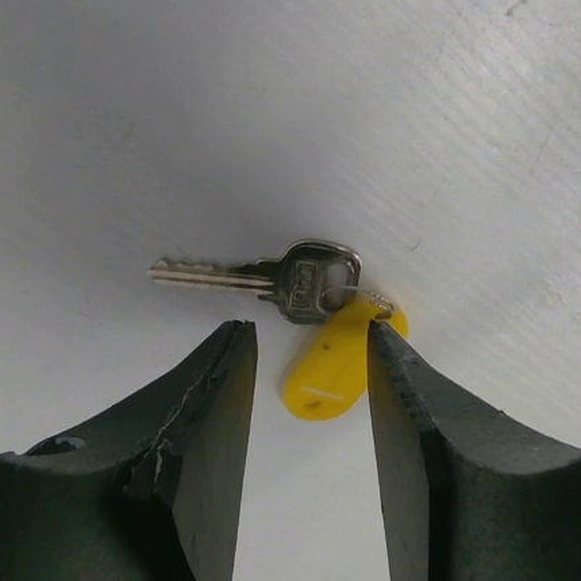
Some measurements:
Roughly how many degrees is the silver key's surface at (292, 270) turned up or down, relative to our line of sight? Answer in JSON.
{"direction": "down", "degrees": 28}
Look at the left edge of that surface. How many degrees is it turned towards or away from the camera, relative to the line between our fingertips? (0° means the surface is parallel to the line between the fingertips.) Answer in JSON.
{"direction": "away", "degrees": 2}
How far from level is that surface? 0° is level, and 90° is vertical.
8 degrees
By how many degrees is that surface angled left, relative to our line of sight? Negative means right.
5
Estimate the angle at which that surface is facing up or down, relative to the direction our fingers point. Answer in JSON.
{"direction": "up", "degrees": 23}
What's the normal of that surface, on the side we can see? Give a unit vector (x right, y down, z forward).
x=-0.08, y=0.50, z=-0.86
